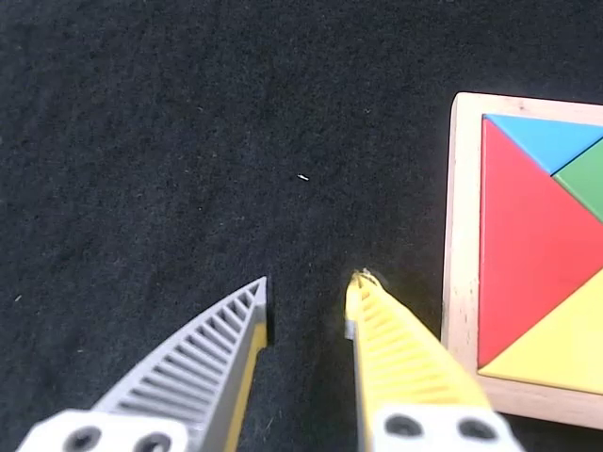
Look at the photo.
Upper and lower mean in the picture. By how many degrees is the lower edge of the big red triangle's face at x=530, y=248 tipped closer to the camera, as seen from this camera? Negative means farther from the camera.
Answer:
18
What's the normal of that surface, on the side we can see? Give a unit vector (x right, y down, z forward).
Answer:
[-0.06, -0.33, -0.94]
